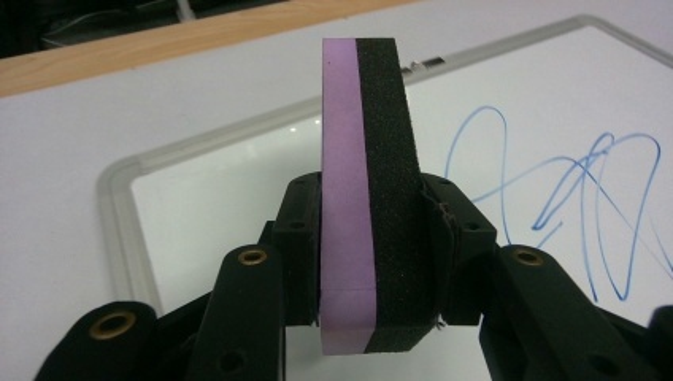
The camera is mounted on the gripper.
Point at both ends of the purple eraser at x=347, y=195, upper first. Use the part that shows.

x=343, y=38 and x=351, y=353

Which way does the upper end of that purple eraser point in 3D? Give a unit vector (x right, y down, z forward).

x=-0.01, y=-0.86, z=0.50

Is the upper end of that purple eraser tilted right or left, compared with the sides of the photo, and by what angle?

Left by 2 deg

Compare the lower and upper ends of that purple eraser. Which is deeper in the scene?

Upper

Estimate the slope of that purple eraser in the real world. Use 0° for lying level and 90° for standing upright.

6 deg

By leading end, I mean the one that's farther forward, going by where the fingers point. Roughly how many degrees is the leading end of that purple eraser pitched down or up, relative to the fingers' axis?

Up by 42 deg

